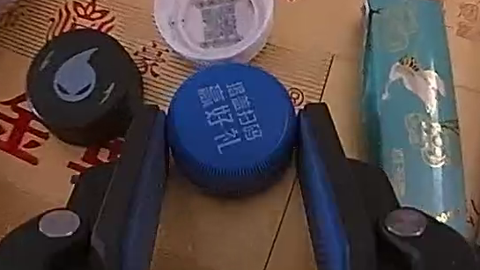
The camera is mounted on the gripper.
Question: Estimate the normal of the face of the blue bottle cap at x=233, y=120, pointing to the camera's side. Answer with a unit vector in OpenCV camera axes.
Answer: (-0.06, -0.33, -0.94)

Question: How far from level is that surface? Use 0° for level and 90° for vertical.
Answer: 1 degree.

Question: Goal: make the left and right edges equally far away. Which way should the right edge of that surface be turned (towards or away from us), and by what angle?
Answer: Turn it away from us by 4 degrees.

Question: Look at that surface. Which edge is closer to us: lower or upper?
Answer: The lower edge.

